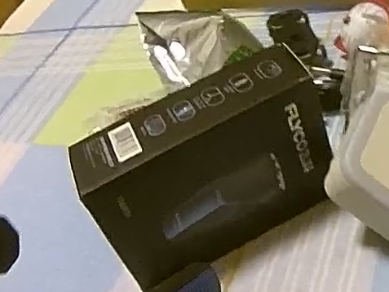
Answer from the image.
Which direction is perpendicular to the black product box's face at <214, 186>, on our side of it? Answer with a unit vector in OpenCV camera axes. (0.31, 0.48, -0.82)
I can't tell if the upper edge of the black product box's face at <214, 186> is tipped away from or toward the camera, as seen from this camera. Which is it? Toward.
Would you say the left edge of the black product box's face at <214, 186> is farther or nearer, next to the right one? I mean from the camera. Nearer.
